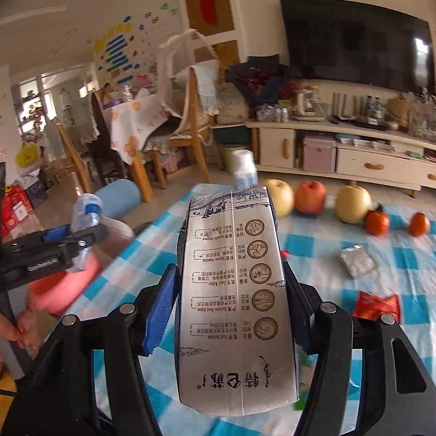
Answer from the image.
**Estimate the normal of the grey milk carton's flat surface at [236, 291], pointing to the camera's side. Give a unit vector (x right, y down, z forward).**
[-0.21, -0.63, -0.75]

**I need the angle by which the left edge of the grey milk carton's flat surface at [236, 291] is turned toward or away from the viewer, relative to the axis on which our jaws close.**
10° away from the viewer

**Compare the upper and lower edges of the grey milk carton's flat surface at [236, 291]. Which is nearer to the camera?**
the lower edge

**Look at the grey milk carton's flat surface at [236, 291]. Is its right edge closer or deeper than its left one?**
closer

